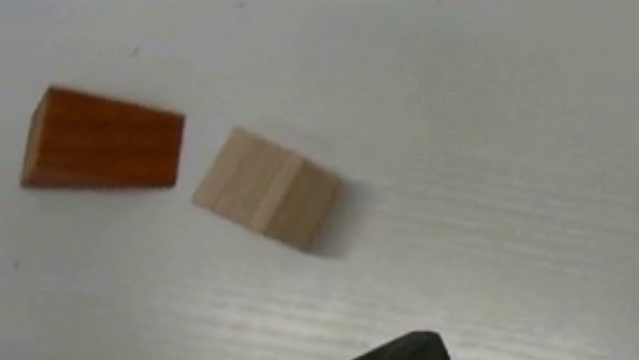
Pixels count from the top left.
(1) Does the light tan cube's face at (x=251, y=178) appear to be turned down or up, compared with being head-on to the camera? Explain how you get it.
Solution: Normal (right, down, forward): x=-0.42, y=-0.29, z=-0.86
Result: Up
